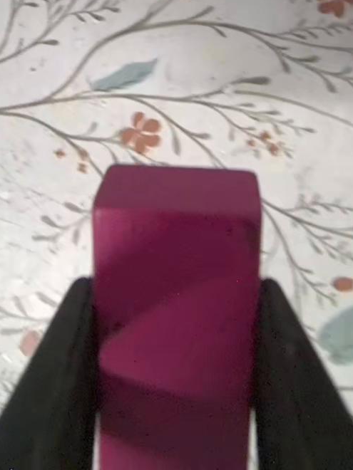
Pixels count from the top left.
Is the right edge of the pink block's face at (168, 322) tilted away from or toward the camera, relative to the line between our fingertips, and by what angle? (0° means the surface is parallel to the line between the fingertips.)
5° away

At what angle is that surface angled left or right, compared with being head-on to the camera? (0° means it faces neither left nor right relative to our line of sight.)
5° right

